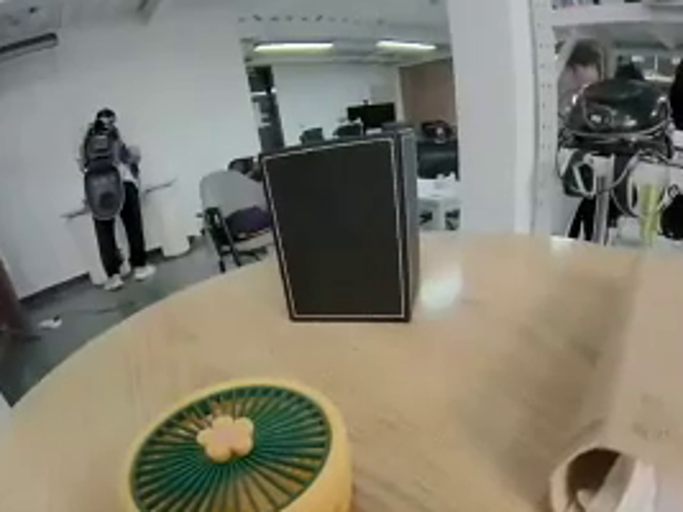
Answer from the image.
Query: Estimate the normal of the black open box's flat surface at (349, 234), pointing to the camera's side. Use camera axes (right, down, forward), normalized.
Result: [-0.23, 0.35, -0.91]
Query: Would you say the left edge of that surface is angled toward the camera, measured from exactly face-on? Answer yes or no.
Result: No.
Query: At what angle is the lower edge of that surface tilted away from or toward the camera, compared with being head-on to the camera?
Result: 18 deg away.
